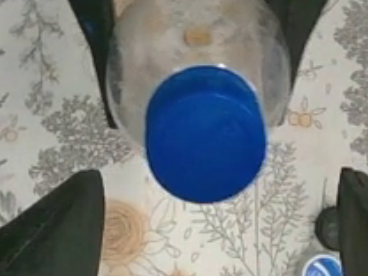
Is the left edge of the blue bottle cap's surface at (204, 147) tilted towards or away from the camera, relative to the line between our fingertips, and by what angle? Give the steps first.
Normal (right, down, forward): (-0.01, 0.38, -0.93)
Line between the fingertips: (1.00, 0.00, -0.07)
Result: 3 deg towards the camera
